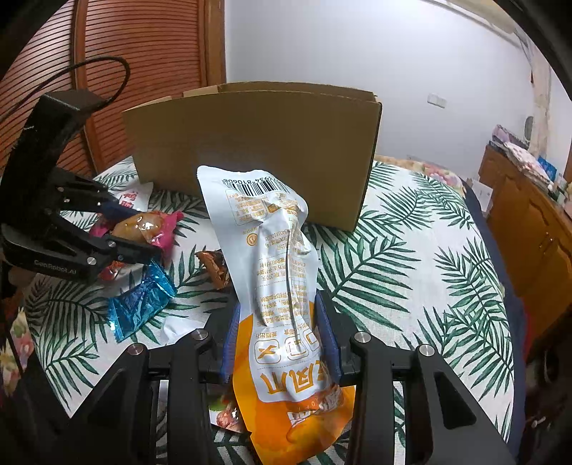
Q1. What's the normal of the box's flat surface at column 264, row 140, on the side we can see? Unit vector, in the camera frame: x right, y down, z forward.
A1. (-0.33, 0.64, -0.69)

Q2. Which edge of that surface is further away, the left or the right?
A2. the left edge

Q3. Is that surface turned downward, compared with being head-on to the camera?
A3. yes

